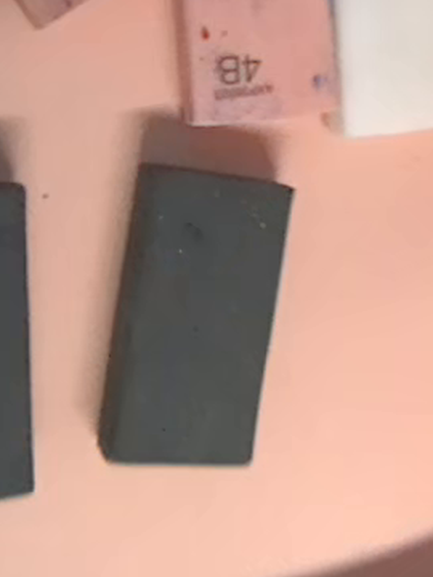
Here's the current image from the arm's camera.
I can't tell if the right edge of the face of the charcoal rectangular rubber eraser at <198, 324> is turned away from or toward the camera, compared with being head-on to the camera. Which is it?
away from the camera
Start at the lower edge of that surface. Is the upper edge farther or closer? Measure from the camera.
closer
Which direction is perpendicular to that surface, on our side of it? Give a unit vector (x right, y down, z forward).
[0.23, 0.31, -0.92]
